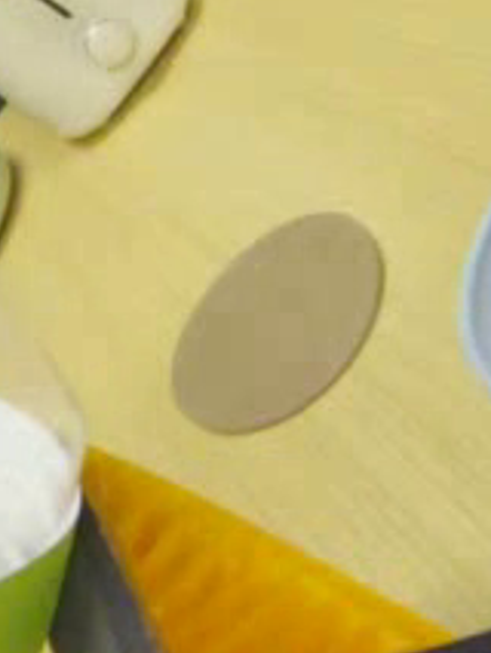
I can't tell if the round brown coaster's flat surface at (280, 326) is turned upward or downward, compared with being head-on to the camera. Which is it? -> up
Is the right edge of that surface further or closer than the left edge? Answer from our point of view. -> closer
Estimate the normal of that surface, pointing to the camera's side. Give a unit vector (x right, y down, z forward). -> (-0.66, -0.53, -0.53)
